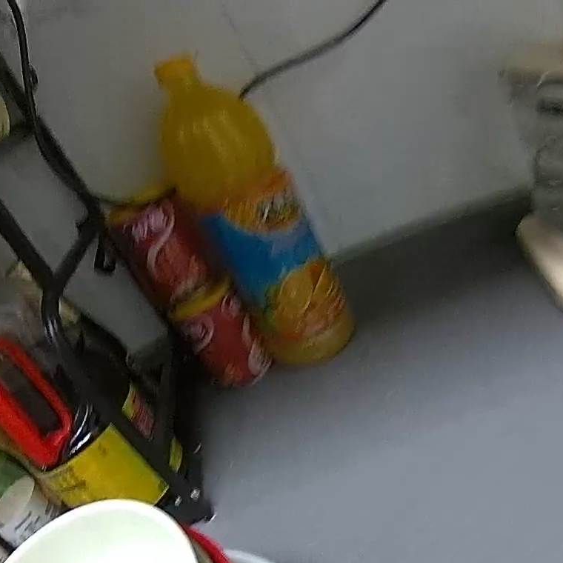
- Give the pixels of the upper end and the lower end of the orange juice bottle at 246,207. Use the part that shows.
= 165,60 and 325,359
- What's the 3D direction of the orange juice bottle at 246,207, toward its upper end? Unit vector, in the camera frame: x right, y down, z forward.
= [-0.44, -0.84, -0.33]
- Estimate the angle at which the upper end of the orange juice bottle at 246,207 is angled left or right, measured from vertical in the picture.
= 28° left
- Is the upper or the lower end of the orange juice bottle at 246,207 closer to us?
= upper
